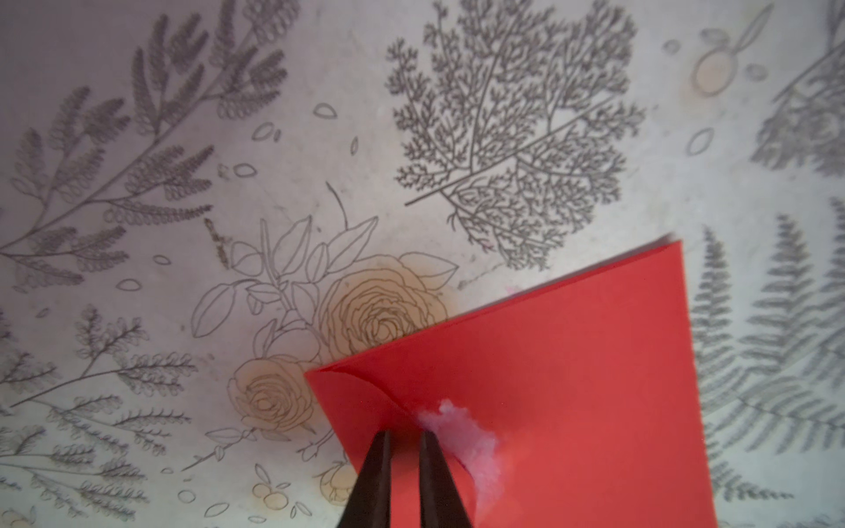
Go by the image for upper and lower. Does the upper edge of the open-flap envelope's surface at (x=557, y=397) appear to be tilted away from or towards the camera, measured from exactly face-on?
towards

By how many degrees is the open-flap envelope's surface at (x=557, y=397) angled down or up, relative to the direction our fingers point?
up by 10 degrees

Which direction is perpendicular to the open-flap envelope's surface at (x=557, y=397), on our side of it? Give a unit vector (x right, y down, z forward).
[0.02, 0.26, -0.97]

